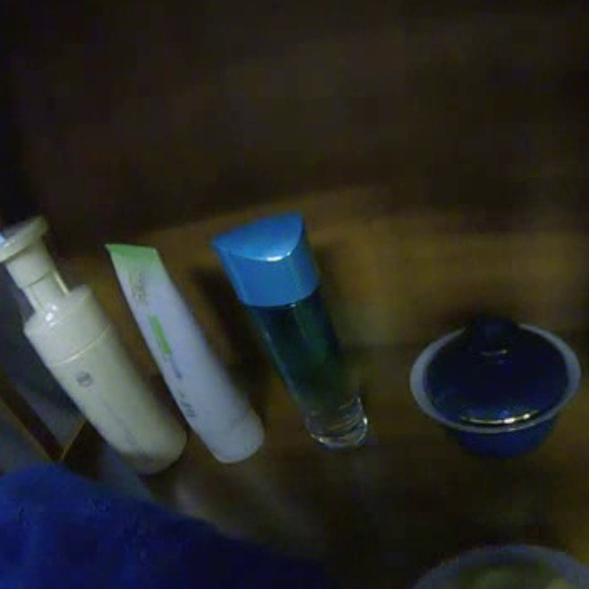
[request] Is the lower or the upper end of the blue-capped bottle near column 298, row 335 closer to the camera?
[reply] upper
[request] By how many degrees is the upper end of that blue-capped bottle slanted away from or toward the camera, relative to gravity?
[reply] 0°
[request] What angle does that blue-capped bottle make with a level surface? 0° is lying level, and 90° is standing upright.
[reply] 89°
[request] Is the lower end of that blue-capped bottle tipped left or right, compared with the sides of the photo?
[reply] right
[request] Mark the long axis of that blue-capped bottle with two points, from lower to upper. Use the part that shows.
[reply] column 352, row 448 and column 251, row 221
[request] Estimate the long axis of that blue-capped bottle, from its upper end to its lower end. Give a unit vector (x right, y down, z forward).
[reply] (0.31, 0.83, 0.46)
